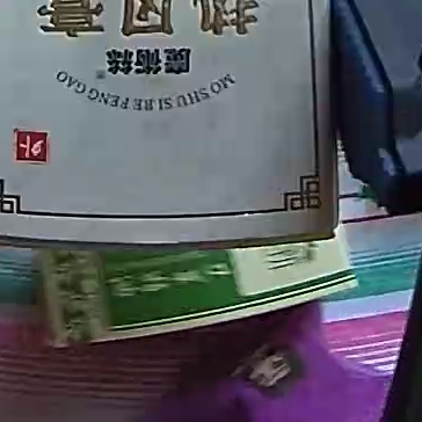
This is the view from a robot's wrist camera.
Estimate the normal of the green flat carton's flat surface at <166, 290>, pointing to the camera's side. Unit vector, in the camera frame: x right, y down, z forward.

[0.04, -0.07, -1.00]

